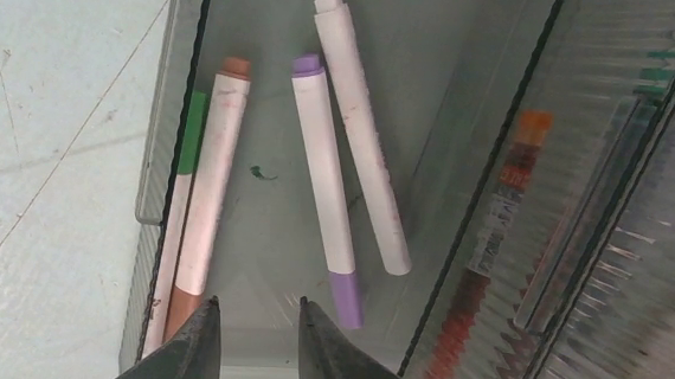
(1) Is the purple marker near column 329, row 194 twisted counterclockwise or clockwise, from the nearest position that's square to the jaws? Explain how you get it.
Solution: Ends: upper column 304, row 55; lower column 352, row 328
Axis, lower to upper (right, down, forward): [-0.17, -0.93, -0.33]
Fingers: [-0.10, -0.70, 0.71]
Result: CCW
